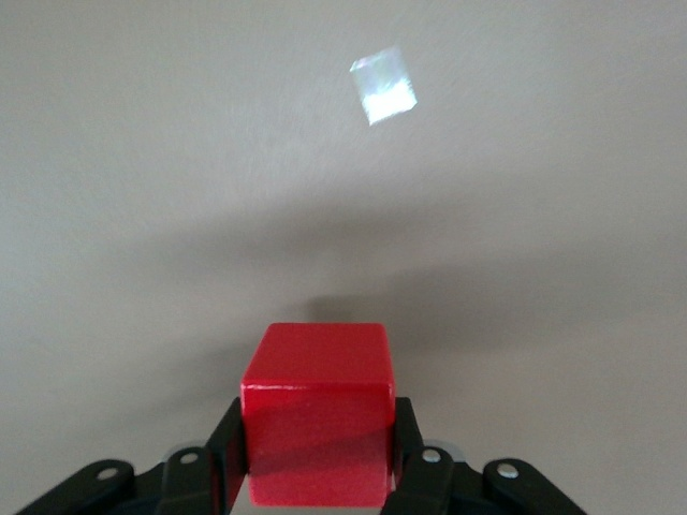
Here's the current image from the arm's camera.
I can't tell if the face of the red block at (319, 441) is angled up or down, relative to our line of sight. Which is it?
Down.
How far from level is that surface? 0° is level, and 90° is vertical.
3 degrees.
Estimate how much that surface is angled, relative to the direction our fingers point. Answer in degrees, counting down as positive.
7
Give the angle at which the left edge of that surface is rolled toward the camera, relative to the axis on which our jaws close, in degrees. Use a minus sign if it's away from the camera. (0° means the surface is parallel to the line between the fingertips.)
-1
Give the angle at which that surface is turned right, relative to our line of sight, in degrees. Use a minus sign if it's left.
-5
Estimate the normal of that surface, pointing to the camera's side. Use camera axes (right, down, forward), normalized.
(-0.03, 0.20, -0.98)
